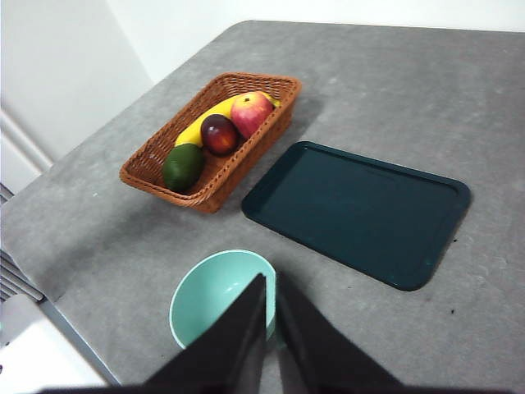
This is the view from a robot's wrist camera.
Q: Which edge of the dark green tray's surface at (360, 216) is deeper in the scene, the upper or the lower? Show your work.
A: Normal (right, down, forward): [-0.28, -0.66, -0.70]
Result: upper
